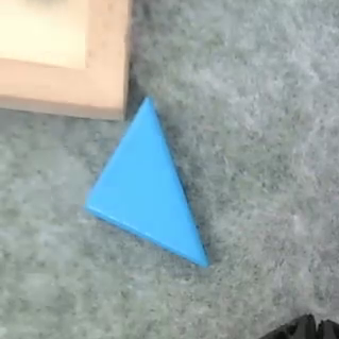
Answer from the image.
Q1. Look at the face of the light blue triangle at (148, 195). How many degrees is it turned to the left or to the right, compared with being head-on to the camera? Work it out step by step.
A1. Normal (right, down, forward): [0.01, -0.25, -0.97]
Result: 2 deg left

